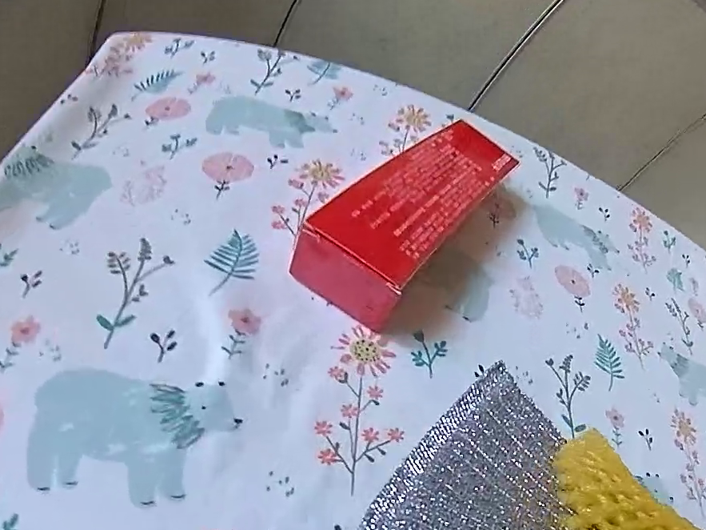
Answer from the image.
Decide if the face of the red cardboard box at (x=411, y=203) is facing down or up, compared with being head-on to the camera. up
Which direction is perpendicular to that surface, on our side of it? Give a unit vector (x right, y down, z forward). x=0.34, y=-0.64, z=-0.68
